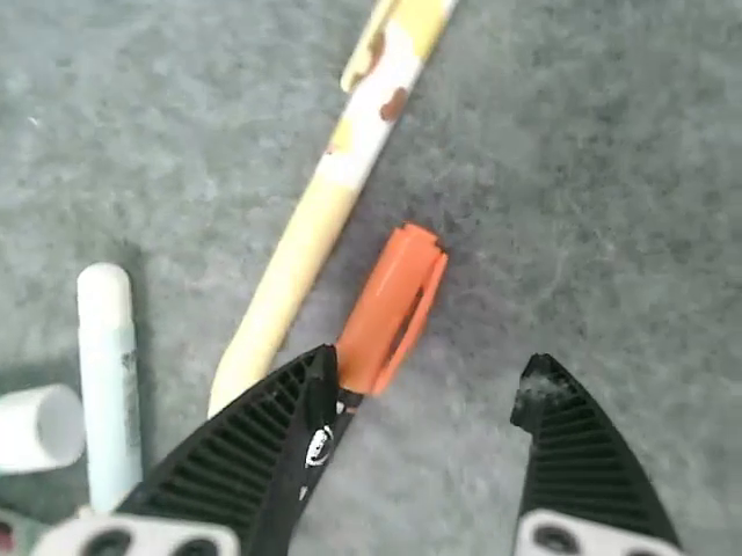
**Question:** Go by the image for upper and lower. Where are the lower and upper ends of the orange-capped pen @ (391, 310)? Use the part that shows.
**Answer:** (351, 391) and (431, 231)

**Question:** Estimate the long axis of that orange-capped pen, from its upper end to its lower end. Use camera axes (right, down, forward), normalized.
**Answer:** [-0.43, 0.89, 0.14]

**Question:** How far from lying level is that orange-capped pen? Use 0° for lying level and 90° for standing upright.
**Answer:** 0°

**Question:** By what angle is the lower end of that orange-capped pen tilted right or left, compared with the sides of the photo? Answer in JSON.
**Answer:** {"direction": "left", "degrees": 26}

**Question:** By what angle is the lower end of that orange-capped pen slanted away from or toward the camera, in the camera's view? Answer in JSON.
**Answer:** {"direction": "away", "degrees": 11}

